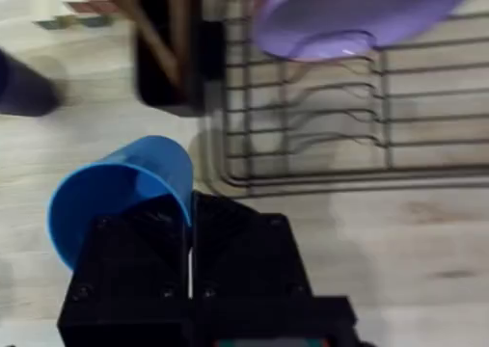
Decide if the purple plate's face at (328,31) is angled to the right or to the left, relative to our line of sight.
Right

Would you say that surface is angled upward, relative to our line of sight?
Nope

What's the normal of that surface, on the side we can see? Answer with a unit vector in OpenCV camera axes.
x=0.07, y=0.94, z=-0.33

